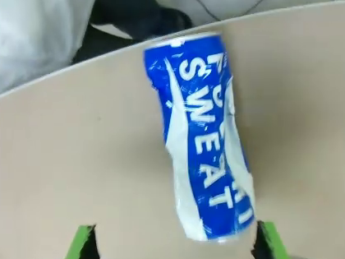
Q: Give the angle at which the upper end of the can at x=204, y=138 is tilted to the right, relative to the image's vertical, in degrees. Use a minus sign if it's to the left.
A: -9
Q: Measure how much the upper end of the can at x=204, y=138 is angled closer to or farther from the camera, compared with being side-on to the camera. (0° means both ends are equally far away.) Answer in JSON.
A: {"direction": "closer", "degrees": 11}
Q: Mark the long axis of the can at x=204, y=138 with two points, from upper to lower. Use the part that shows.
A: x=186, y=35 and x=220, y=241
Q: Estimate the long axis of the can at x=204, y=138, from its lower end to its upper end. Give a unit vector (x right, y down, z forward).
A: [-0.18, -0.98, -0.11]
